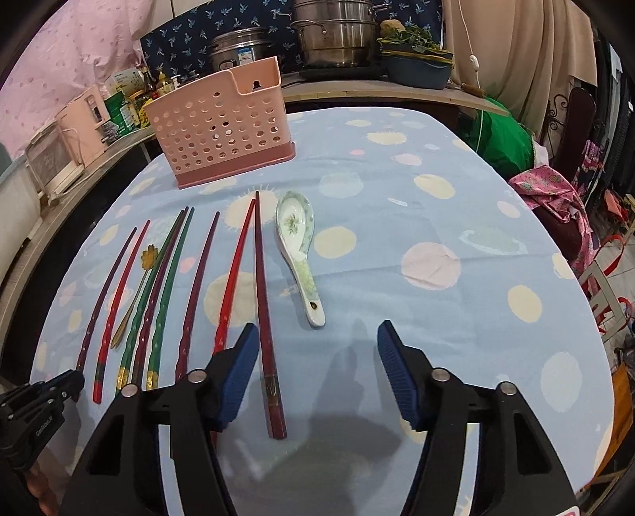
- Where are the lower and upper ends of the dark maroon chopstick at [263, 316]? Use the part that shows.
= [280, 439] and [257, 191]
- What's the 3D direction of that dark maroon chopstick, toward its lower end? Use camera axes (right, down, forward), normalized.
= x=0.20, y=0.72, z=-0.67
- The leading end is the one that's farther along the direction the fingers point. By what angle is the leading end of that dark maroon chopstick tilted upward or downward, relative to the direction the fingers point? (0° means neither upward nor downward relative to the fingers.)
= 34 deg upward
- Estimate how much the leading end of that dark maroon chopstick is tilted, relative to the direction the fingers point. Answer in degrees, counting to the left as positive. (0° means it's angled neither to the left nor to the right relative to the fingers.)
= 14
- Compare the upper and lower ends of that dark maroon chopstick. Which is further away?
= the upper end
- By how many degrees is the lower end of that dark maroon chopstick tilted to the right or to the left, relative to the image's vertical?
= 5 deg to the right
